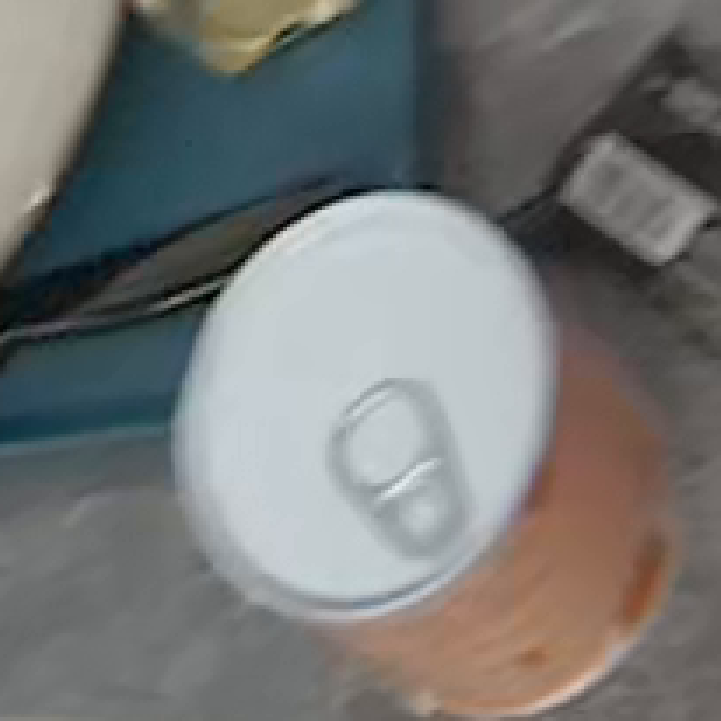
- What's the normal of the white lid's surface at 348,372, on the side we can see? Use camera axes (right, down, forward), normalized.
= x=-0.47, y=-0.29, z=-0.84
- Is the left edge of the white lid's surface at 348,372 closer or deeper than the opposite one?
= deeper
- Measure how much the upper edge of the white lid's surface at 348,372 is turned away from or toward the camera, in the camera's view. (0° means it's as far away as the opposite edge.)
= away by 19 degrees
